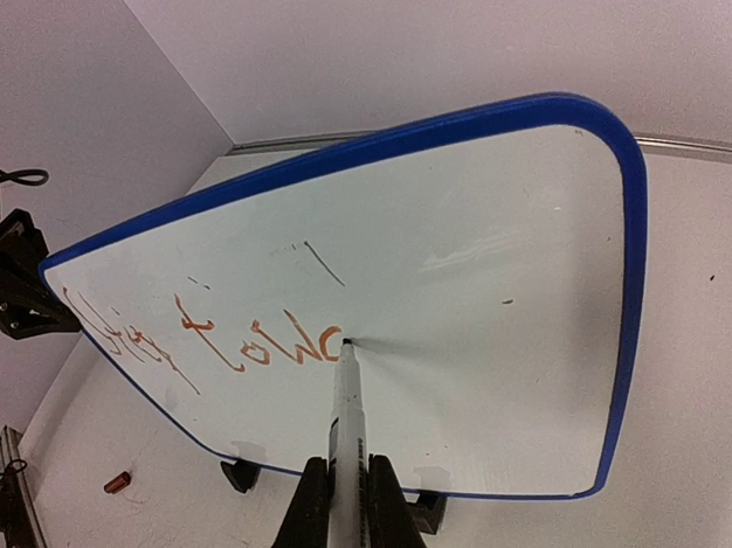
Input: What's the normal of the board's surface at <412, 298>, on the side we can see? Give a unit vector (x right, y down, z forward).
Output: (-0.29, 0.65, -0.71)
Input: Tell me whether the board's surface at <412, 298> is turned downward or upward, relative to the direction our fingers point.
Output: Down
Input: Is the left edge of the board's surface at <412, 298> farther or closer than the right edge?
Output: Farther
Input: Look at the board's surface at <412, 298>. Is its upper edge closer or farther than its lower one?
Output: Closer
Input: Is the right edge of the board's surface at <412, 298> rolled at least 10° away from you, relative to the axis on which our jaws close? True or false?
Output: False
